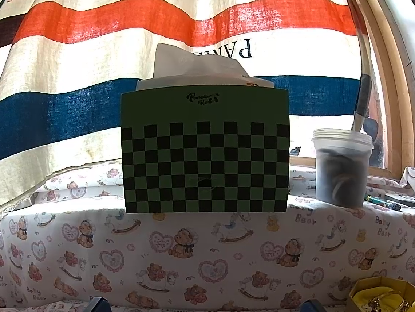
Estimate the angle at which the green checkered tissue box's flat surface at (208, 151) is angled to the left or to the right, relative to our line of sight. Left by 1 degree
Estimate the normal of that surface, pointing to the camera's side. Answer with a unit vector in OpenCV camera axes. x=-0.02, y=0.01, z=-1.00
